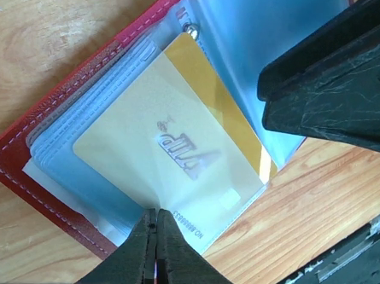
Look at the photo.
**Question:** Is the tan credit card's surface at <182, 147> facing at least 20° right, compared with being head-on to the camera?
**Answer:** Yes

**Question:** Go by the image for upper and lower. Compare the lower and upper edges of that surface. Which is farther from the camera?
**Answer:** Lower

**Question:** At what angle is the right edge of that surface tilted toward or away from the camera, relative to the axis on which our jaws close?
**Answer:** Away by 24°

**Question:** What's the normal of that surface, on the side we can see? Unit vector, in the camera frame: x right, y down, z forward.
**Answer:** [0.48, 0.33, -0.82]

